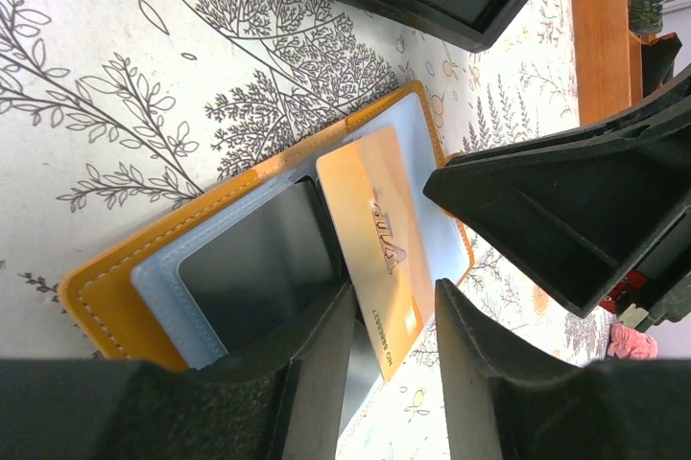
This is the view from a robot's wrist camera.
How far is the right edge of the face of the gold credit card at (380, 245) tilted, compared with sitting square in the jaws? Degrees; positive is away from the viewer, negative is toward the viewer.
59

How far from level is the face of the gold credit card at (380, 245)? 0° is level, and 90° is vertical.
7°

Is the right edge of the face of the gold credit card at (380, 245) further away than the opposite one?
Yes

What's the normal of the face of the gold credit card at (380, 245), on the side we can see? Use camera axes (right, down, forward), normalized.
[0.78, -0.03, -0.62]

